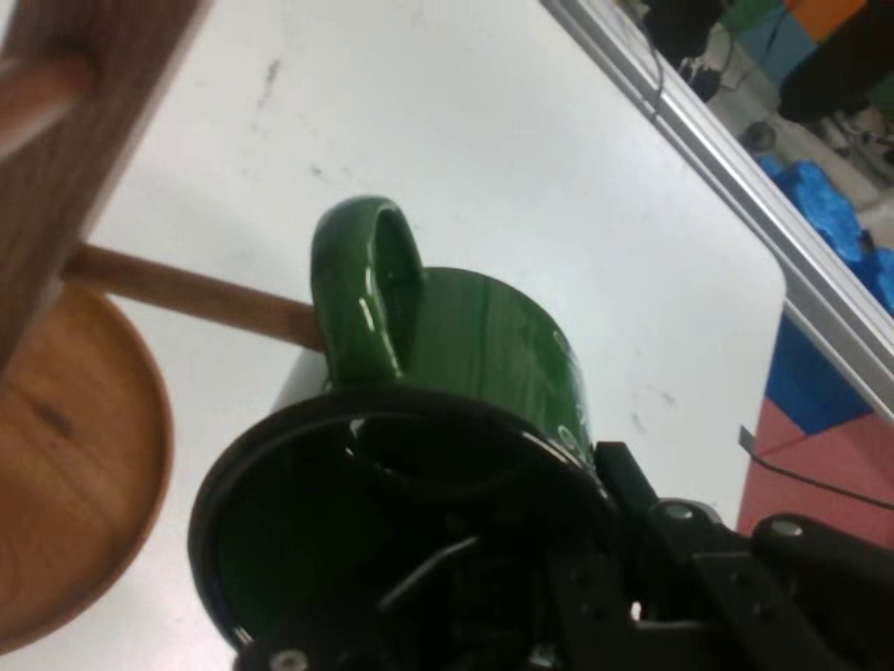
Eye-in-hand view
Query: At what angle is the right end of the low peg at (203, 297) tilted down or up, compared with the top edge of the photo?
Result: Down by 16 degrees
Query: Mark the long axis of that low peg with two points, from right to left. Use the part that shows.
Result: (326, 332) and (67, 259)
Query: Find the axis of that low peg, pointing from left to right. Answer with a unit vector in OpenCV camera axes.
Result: x=0.96, y=0.27, z=-0.04
